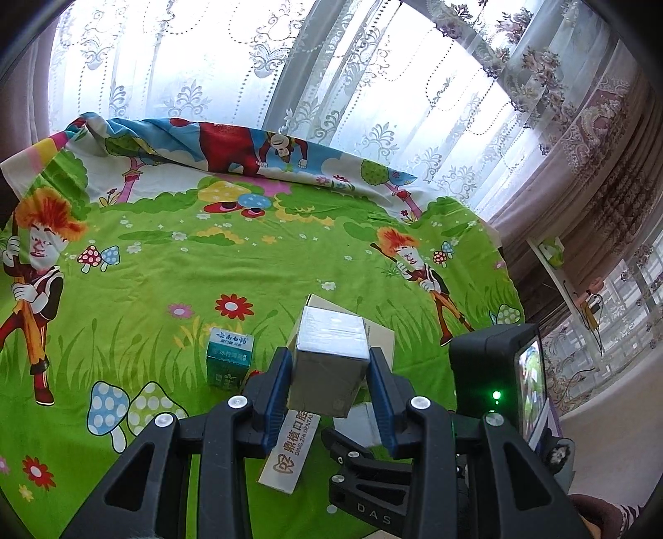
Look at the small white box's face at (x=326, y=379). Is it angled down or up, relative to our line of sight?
down
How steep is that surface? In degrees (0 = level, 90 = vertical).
66°
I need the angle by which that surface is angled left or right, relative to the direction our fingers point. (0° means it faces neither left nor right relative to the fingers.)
2° left
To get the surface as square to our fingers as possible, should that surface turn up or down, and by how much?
turn it 8° up
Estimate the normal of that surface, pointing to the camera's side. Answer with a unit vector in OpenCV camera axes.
[-0.01, 0.32, -0.95]
